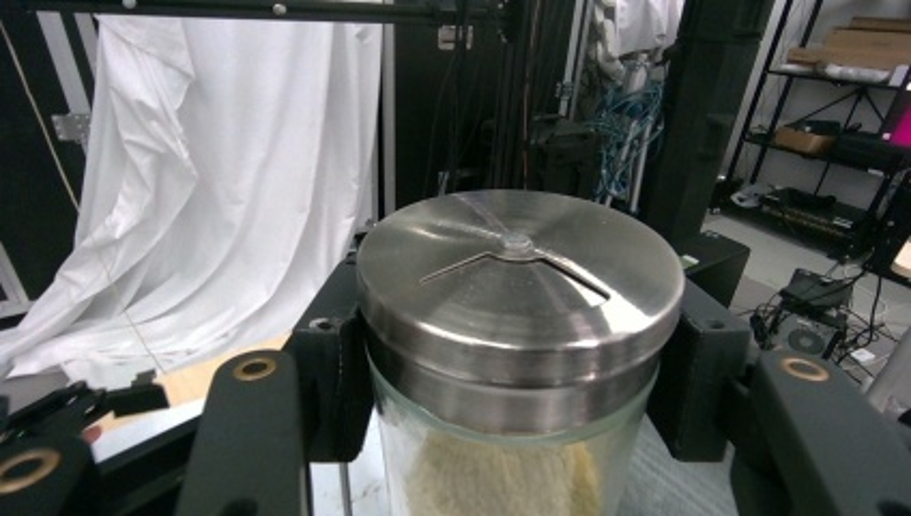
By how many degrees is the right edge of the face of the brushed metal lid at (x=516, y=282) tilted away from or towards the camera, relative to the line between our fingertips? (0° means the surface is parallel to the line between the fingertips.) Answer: 0°
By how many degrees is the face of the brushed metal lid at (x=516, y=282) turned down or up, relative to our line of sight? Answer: 55° up
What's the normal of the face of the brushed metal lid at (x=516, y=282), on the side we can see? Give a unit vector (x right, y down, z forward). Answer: [0.02, -0.84, -0.54]
